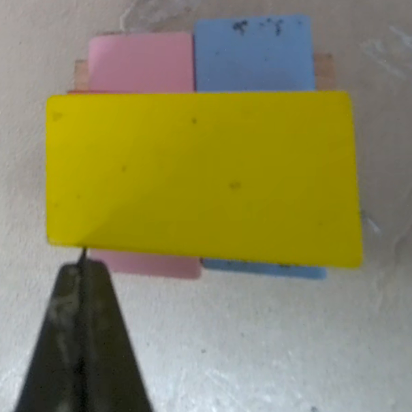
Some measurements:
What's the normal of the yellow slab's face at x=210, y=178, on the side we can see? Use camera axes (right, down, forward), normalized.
(0.00, 0.18, -0.98)
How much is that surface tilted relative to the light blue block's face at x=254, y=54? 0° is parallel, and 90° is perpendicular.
2 degrees.
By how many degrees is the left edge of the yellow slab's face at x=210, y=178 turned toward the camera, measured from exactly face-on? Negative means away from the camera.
0
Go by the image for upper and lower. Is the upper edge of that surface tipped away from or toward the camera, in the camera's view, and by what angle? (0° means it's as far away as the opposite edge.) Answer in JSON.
{"direction": "toward", "degrees": 8}
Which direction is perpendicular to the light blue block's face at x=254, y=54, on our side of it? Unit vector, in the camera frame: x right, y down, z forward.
(-0.03, 0.17, -0.99)
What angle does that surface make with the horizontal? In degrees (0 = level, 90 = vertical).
2 degrees.
